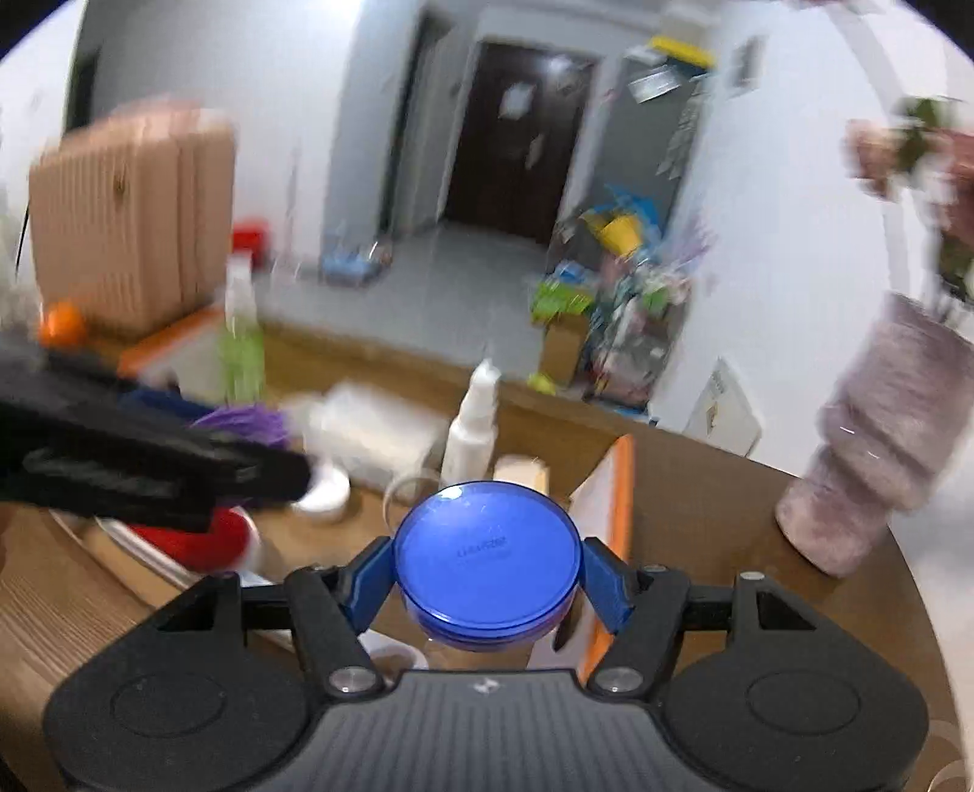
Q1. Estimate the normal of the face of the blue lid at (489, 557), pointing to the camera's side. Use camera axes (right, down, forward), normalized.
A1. x=-0.03, y=-0.83, z=-0.56

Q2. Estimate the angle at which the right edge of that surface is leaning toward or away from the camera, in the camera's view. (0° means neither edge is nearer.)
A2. 2 degrees toward

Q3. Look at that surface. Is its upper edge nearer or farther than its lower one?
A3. farther

